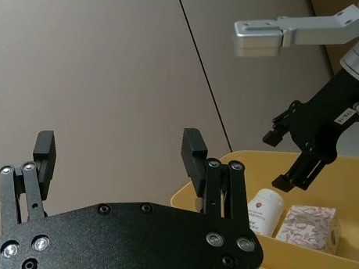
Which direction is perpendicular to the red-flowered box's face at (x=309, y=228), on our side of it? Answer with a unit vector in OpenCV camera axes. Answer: x=-0.30, y=-0.91, z=-0.28
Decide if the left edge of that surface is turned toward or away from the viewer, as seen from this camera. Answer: Away from the viewer
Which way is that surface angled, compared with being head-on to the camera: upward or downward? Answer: Upward
